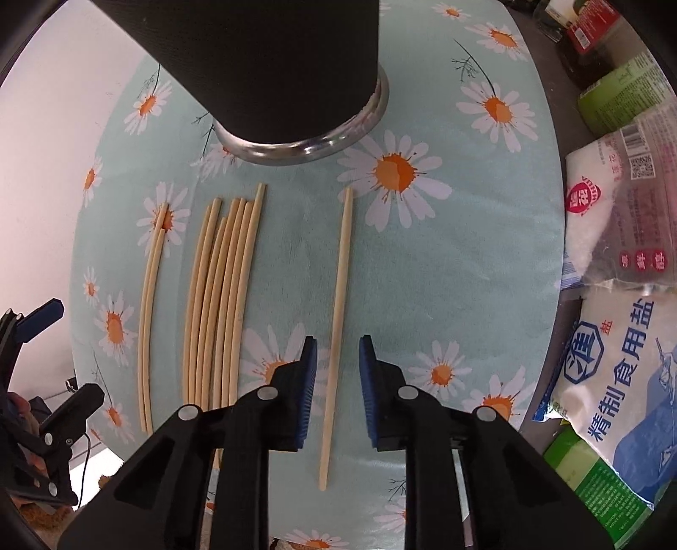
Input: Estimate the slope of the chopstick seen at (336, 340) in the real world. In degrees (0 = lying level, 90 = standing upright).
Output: 0°
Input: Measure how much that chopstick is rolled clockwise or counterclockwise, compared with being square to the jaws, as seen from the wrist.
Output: CW by 5°
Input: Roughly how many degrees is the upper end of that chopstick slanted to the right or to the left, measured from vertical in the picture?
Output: Right by 5°
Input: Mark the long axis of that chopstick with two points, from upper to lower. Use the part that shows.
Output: (349, 187) and (322, 490)
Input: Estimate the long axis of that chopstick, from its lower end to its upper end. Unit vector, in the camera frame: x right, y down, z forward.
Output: (0.09, -1.00, -0.01)
